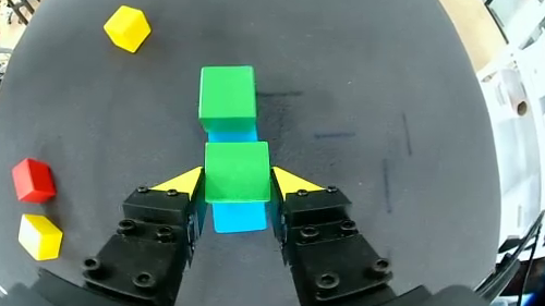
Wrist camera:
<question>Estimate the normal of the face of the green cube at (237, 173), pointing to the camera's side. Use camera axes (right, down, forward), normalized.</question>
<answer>x=0.14, y=-0.18, z=-0.97</answer>
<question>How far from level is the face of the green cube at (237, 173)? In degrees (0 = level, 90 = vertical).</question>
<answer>2°</answer>
